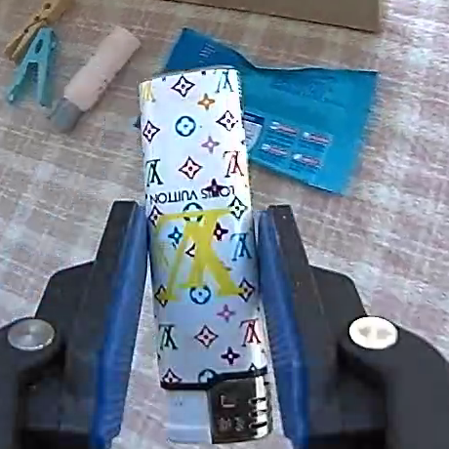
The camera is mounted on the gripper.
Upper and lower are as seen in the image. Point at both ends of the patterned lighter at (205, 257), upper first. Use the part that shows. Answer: (187, 70) and (223, 442)
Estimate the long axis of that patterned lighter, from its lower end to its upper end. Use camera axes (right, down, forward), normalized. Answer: x=-0.10, y=-0.99, z=0.04
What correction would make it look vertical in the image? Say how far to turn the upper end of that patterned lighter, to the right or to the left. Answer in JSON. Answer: {"turn": "right", "degrees": 6}
